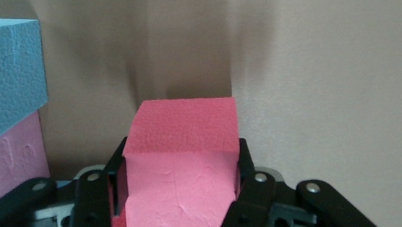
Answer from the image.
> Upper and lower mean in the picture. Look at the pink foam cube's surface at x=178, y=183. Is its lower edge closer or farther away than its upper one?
Farther away
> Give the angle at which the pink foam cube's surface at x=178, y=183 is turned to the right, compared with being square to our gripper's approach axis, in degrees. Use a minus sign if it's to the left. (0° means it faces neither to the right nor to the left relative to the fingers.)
-1
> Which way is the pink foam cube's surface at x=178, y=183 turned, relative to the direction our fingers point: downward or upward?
Down
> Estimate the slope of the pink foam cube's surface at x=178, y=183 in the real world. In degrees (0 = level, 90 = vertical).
2 degrees
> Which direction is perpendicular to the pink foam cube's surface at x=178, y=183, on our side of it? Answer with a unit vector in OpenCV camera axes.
[-0.03, 0.42, -0.91]
